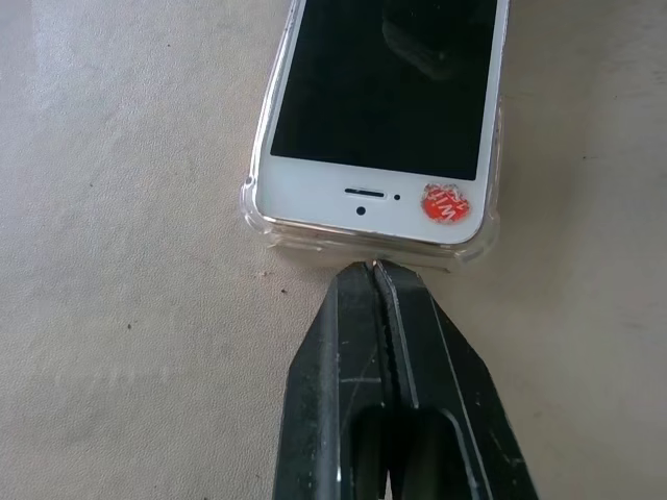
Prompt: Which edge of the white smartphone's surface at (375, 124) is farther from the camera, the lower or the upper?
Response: the upper edge

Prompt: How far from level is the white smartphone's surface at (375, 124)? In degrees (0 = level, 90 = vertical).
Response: 3°

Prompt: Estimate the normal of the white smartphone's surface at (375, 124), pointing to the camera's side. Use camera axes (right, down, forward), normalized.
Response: [-0.08, -0.24, -0.97]

